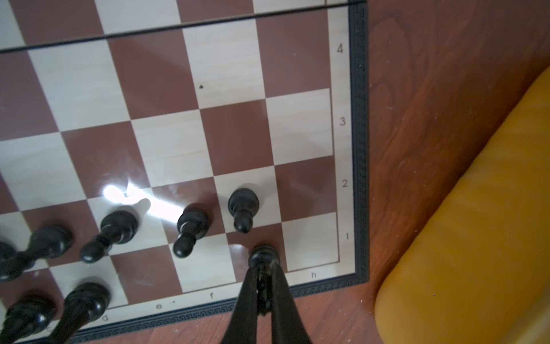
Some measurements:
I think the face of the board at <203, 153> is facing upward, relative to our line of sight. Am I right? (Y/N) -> N
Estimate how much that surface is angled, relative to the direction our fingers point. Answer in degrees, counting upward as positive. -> 13
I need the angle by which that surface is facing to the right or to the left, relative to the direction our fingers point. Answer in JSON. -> {"direction": "right", "degrees": 5}
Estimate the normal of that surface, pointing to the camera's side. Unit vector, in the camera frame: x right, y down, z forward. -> x=0.15, y=0.26, z=-0.95
